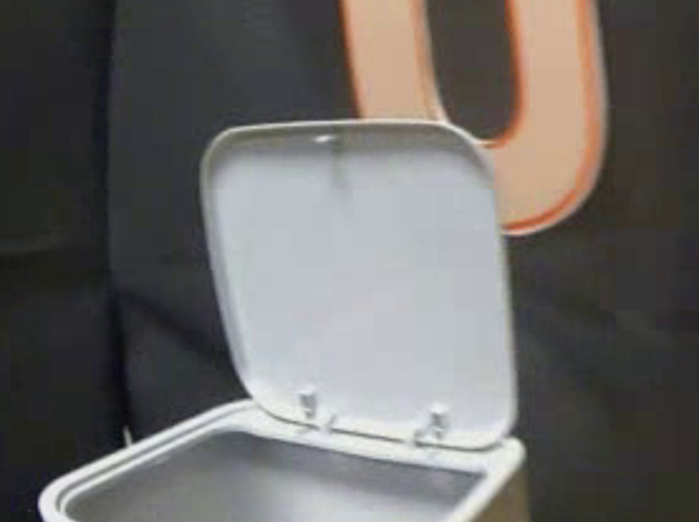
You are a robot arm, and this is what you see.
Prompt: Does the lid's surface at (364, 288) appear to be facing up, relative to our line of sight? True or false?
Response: false

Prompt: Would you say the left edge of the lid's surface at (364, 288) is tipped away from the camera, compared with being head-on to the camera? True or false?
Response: true

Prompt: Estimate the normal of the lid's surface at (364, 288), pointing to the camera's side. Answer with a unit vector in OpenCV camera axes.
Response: [-0.51, 0.23, -0.83]

